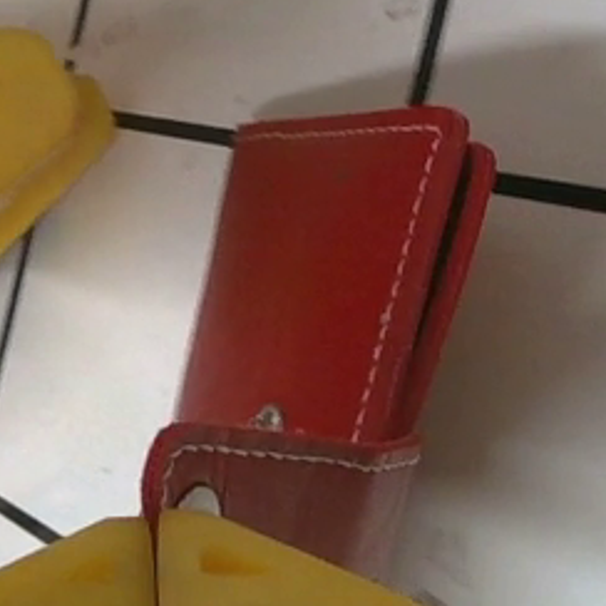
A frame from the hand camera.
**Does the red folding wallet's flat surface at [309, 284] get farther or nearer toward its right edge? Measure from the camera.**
nearer

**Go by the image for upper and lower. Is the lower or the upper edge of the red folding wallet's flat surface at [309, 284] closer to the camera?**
lower

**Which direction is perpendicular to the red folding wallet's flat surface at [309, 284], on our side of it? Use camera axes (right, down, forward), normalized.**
(-0.82, -0.24, -0.53)

